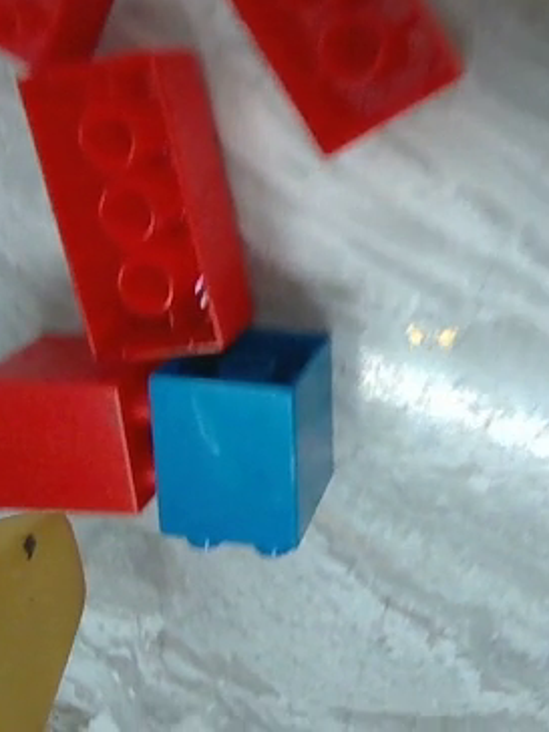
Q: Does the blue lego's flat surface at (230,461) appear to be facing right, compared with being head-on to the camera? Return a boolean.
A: false
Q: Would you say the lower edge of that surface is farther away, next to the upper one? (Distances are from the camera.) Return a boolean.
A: true
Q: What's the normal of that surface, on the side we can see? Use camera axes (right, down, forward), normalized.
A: (-0.32, 0.38, -0.87)
